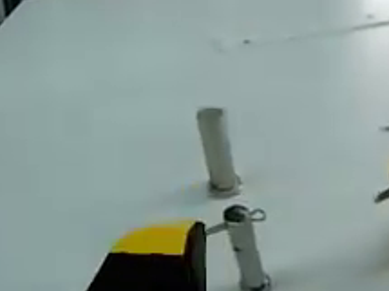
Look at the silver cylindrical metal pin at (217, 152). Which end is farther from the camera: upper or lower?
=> the lower end
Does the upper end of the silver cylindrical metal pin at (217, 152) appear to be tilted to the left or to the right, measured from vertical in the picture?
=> to the left
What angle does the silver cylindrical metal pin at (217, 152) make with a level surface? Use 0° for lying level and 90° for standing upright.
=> 88°
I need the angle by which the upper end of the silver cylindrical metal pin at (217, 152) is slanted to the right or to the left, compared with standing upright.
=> to the left by 1°
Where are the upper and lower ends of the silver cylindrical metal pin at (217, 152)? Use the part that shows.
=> (209, 107) and (227, 196)
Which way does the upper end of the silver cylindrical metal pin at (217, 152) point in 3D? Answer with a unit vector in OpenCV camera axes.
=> [-0.18, -0.82, -0.55]
